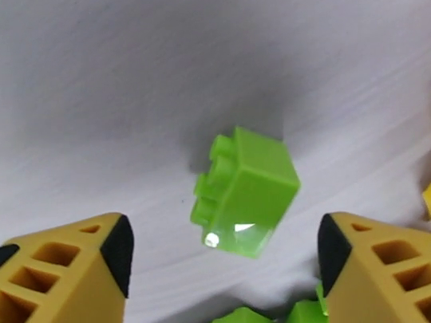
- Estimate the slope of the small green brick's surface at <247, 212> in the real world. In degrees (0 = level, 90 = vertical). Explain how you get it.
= Normal (right, down, forward): (0.01, 0.42, -0.91)
Up: (0.01, 0.43, -0.90)
Result: 1°.
